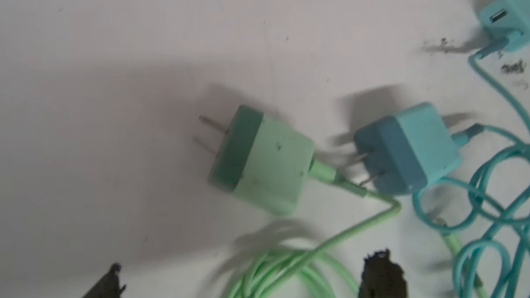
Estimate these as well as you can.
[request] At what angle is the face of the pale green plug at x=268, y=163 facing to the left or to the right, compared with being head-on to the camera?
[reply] To the right by 20°
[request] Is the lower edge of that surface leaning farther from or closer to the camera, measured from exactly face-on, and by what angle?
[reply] Closer to the camera by 7°
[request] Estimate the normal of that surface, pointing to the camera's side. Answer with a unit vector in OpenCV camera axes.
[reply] x=0.32, y=-0.16, z=-0.93
